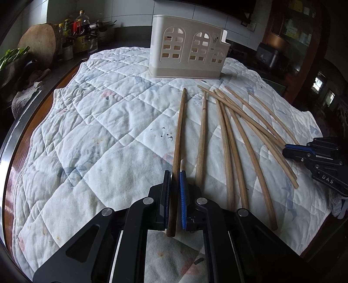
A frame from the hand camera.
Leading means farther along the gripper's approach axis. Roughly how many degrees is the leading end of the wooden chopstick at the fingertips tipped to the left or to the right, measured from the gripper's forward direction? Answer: 6° right
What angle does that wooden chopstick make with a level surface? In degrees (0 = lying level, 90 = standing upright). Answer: 0°
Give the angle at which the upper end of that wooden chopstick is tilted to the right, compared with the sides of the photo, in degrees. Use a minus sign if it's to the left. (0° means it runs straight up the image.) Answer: 5
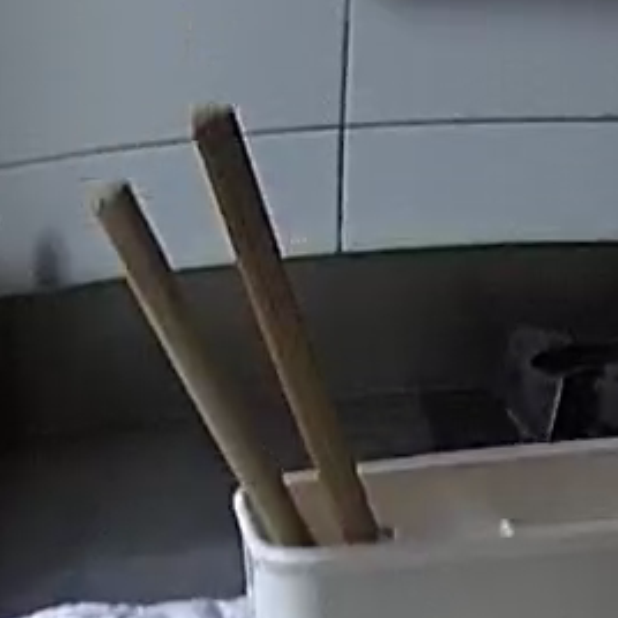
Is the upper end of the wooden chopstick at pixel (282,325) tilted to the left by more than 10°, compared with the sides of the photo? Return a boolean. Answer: true
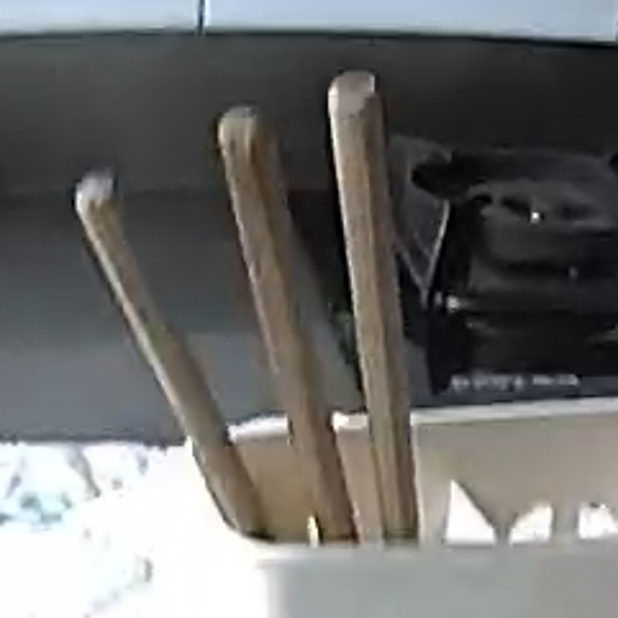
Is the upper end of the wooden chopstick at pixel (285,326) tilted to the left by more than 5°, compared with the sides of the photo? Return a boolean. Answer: true
